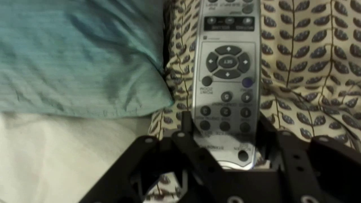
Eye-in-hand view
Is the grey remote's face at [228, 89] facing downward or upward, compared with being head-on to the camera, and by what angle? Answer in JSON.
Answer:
{"direction": "up", "degrees": 6}
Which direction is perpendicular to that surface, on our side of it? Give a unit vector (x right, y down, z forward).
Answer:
(-0.09, -0.04, -0.99)
